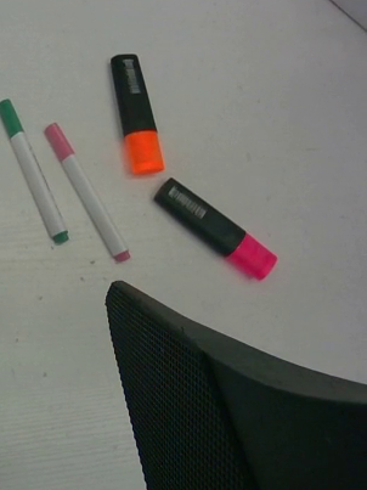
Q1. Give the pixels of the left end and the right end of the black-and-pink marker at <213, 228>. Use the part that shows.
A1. <160, 187> and <270, 271>

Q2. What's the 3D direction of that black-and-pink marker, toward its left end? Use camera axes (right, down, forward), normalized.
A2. x=-0.75, y=-0.62, z=-0.22

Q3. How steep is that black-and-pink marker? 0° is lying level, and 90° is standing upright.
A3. 3 degrees.

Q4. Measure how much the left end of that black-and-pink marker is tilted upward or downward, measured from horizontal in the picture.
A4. 38 degrees upward.

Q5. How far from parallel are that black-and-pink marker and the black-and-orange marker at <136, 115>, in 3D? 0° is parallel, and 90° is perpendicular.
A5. 43 degrees.

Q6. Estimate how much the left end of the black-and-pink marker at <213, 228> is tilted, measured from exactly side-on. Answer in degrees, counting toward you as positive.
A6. 14

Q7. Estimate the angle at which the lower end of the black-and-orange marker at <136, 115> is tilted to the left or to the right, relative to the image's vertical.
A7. 14 degrees to the right.

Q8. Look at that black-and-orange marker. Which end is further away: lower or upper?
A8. The upper end.

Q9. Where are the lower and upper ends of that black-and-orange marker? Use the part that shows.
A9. <150, 174> and <121, 53>

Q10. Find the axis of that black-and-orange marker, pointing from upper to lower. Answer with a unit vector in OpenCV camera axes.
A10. x=0.22, y=0.97, z=-0.13

